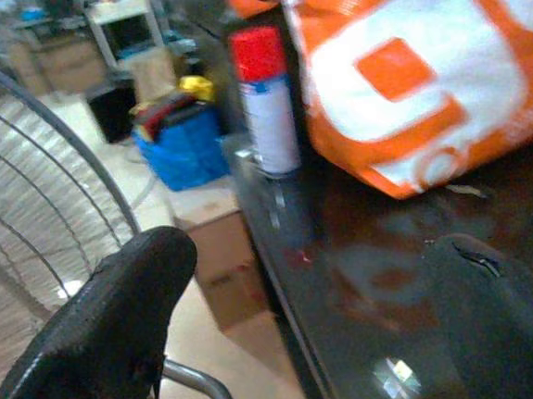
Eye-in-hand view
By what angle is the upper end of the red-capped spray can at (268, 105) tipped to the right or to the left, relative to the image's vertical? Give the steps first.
Ends: upper (255, 27); lower (279, 175)
Result: to the left by 9°

